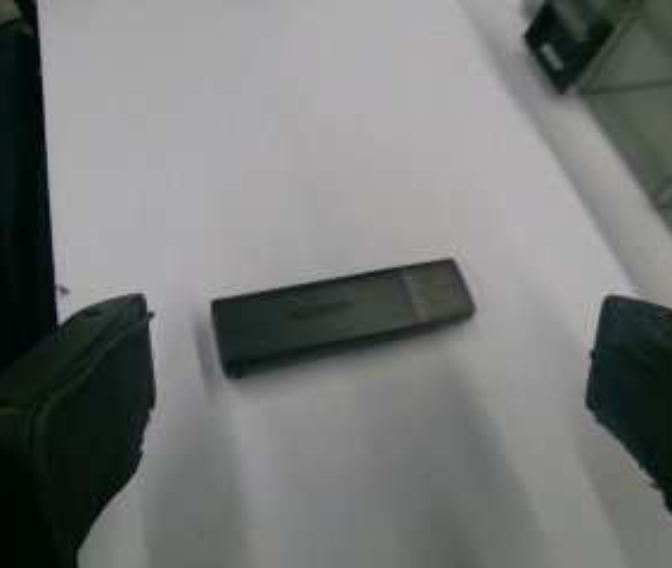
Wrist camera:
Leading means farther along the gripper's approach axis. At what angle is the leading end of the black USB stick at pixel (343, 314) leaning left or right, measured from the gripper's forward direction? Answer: right by 75 degrees
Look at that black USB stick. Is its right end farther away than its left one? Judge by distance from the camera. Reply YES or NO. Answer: YES
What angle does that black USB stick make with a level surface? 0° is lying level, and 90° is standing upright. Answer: 1 degree
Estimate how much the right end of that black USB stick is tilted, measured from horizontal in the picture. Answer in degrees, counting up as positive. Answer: 12
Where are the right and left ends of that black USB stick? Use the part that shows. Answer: (469, 288) and (217, 340)
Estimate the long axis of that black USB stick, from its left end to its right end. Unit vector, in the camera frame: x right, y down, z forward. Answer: [0.96, -0.18, 0.23]
